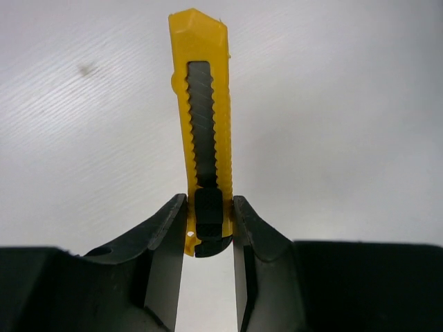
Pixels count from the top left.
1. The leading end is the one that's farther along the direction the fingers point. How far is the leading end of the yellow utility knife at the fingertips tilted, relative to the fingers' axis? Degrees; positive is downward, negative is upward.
-69
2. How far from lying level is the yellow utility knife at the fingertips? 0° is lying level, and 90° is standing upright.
15°
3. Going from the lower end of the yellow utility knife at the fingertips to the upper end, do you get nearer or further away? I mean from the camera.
Nearer
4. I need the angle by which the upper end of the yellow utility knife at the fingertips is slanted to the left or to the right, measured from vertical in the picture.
4° to the left
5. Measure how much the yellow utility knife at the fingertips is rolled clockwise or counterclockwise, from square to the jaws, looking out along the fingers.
3° counterclockwise
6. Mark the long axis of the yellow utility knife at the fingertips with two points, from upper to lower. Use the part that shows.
198,9 and 215,255
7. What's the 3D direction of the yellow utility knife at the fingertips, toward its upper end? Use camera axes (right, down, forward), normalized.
[-0.04, -0.87, -0.48]
